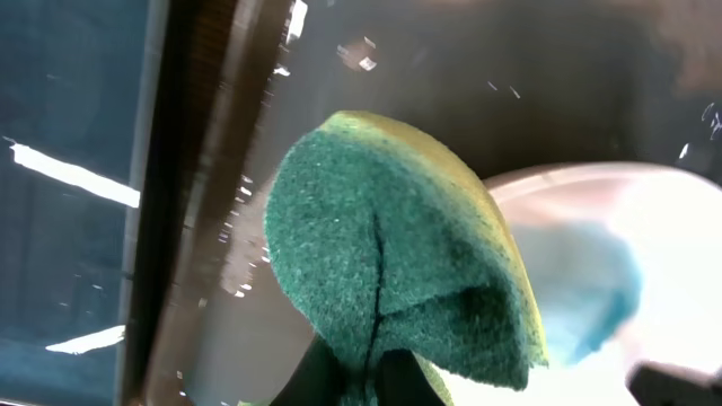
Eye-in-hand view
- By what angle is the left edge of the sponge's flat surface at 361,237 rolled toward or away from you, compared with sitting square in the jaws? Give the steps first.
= Normal (right, down, forward): (-0.18, -0.06, -0.98)
Line between the fingertips: (1.00, 0.01, 0.00)
Result: away from me by 10 degrees
